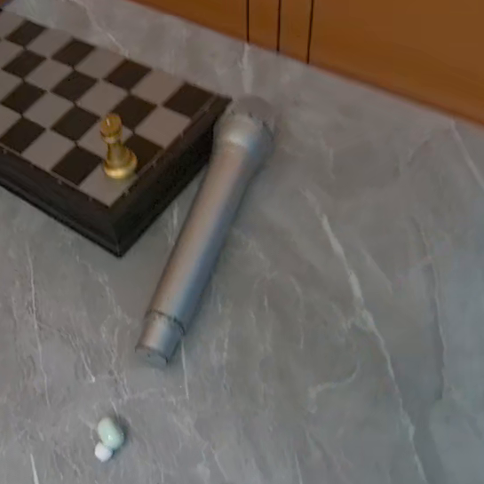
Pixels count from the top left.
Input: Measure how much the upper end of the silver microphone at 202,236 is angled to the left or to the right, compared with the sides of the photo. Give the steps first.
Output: Ends: upper 260,98; lower 148,362
Result: To the right by 23°
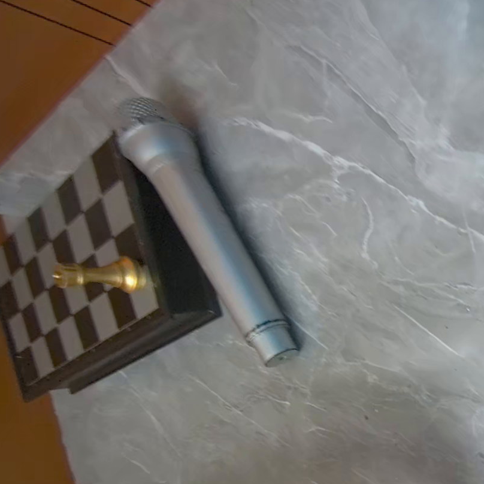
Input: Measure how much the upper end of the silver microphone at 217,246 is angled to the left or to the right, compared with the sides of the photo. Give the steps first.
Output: Ends: upper 131,98; lower 284,361
Result: To the left by 30°
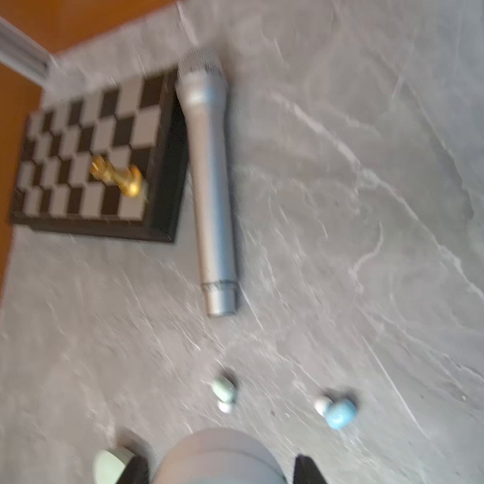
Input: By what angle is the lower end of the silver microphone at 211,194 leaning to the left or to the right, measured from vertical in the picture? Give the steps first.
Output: Ends: lower 223,315; upper 198,48
Result: To the right by 5°
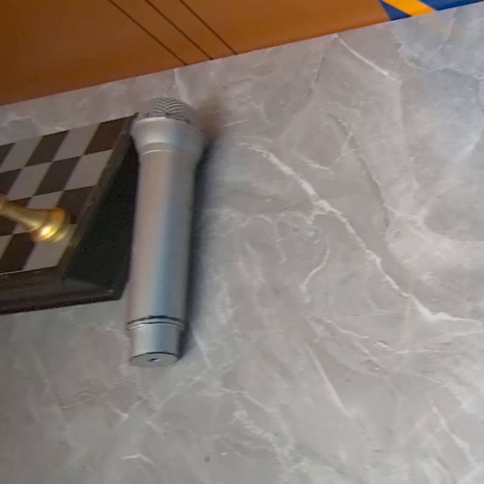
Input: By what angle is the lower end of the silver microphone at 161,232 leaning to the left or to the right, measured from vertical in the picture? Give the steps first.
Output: Ends: lower 152,366; upper 170,98
Result: To the left by 4°
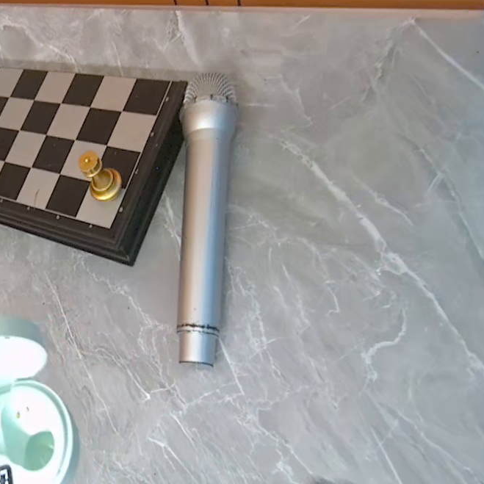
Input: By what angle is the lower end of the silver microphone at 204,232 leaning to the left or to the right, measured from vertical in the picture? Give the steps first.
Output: Ends: lower 196,364; upper 211,97
Result: To the left by 3°
